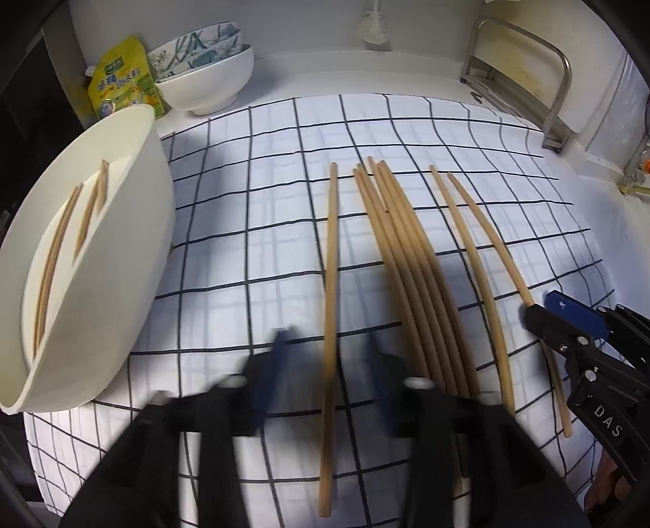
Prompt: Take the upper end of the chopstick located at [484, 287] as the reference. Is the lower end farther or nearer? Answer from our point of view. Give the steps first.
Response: Ends: lower [509, 416]; upper [431, 165]
Axis, upper to lower (right, down, forward): (0.09, 0.88, -0.47)
Result: Nearer.

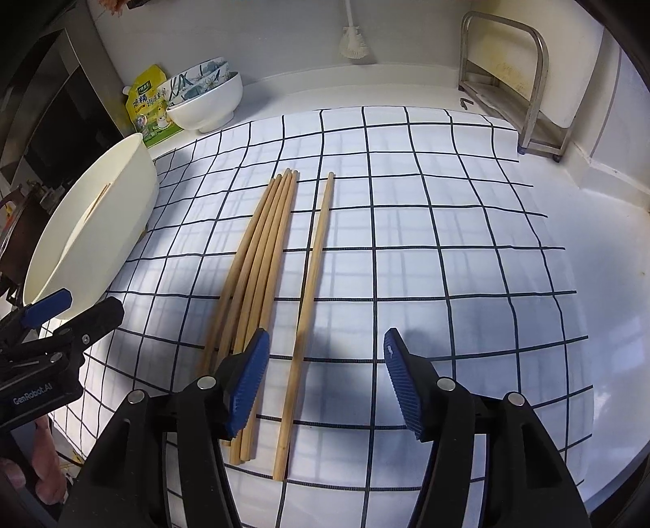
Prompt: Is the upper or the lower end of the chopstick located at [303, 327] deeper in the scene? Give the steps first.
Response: Ends: upper [332, 172]; lower [278, 480]
Axis, lower to upper (right, down, forward): (0.14, -0.85, 0.50)
Result: Upper.

